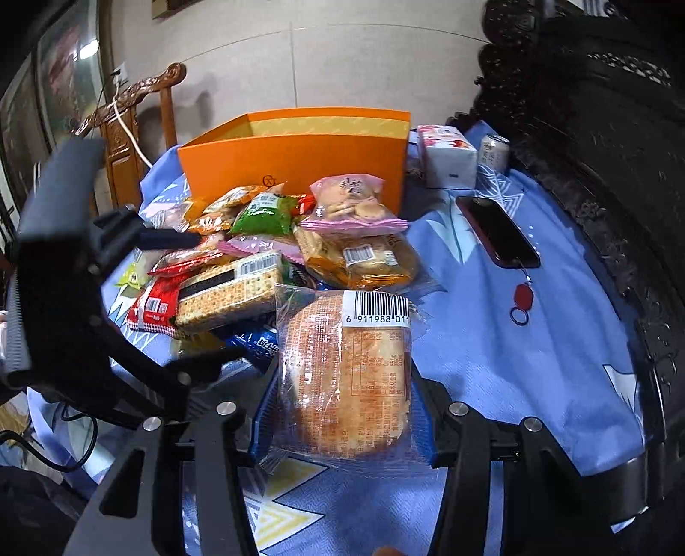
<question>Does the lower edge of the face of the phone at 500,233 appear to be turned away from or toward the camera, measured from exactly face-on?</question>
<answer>toward</answer>
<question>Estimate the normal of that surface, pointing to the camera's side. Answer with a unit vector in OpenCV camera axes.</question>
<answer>x=-0.05, y=-0.69, z=-0.72</answer>
